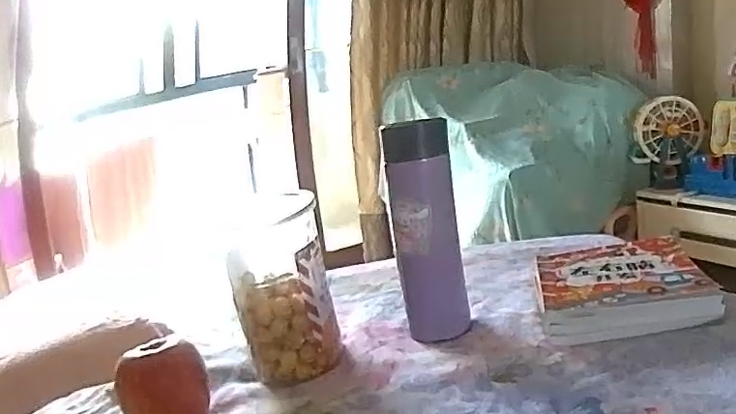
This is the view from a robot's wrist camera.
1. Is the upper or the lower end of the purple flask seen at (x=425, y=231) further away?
The lower end.
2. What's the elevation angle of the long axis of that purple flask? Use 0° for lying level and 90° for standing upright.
86 degrees.
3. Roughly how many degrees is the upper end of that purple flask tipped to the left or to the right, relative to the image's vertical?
To the left by 9 degrees.
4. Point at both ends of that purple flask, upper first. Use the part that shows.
(x=411, y=120) and (x=446, y=342)
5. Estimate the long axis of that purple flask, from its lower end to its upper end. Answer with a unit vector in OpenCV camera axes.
[-0.18, -0.98, -0.11]
